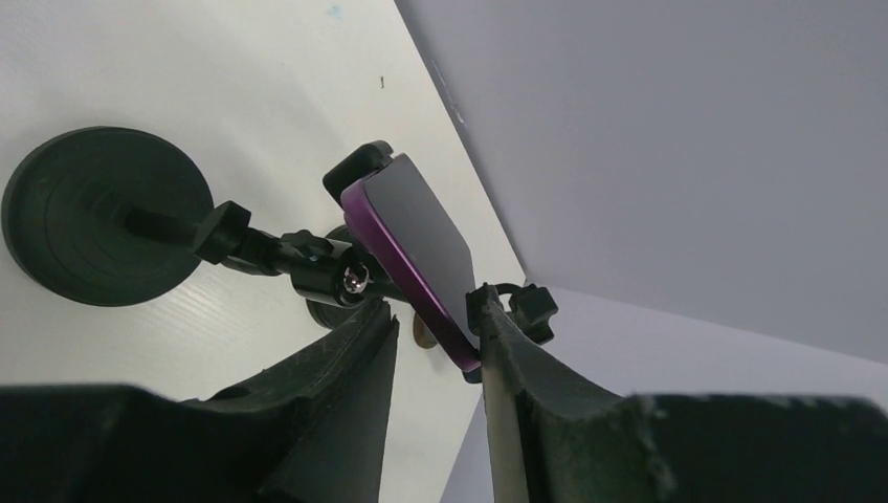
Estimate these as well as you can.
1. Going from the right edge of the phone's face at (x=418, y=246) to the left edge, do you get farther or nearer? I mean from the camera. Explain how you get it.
Normal (right, down, forward): (0.83, -0.50, -0.23)
Result: nearer
